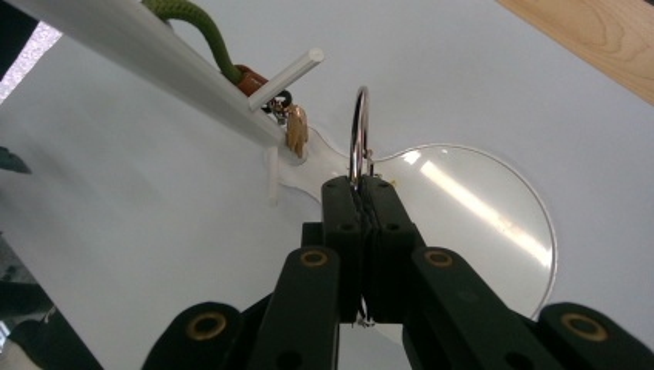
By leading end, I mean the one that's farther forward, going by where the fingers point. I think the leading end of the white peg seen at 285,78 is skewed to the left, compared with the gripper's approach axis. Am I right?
Yep
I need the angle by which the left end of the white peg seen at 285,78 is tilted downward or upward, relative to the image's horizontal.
36 degrees down
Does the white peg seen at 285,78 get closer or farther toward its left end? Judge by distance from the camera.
Farther
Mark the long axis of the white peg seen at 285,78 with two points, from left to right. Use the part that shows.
248,105 and 322,51
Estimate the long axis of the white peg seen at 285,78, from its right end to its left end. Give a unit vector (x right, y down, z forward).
[-0.69, 0.22, 0.69]
